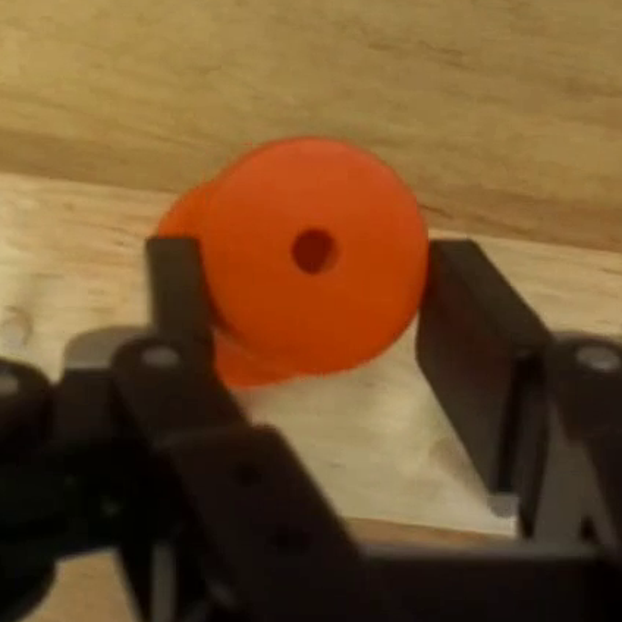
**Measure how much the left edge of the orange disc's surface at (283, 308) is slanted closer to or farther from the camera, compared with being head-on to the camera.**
closer by 8 degrees

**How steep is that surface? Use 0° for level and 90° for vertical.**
8 degrees

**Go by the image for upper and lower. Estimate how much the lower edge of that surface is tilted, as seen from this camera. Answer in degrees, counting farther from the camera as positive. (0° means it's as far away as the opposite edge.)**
-2

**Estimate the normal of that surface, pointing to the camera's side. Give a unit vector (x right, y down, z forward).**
x=0.16, y=-0.03, z=-0.99

